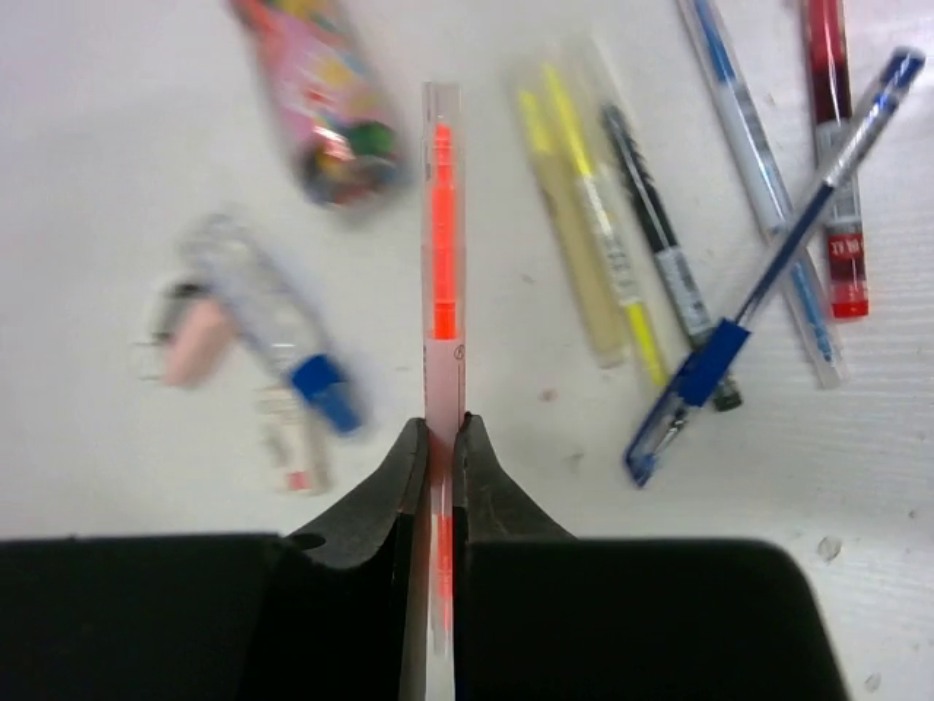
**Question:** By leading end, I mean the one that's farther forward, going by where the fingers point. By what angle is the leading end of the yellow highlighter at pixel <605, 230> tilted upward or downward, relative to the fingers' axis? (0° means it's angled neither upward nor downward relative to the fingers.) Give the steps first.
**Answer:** Ends: upper <546, 65>; lower <661, 386>
Axis, lower to upper (right, down, forward): x=-0.32, y=-0.95, z=0.07
Fingers: x=0.00, y=-0.76, z=0.65
Result: 36° up

